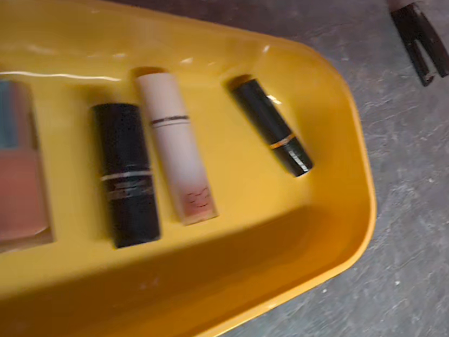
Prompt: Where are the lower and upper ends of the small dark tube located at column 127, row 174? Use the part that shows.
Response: column 137, row 244 and column 116, row 103

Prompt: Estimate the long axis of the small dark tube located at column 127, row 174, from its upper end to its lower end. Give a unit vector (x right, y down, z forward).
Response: (0.14, 0.98, -0.11)

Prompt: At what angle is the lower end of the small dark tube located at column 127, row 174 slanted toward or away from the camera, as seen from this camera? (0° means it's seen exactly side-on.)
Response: 7° toward.

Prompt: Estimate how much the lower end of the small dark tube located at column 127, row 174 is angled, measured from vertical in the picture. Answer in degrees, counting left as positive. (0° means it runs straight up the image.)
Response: -8

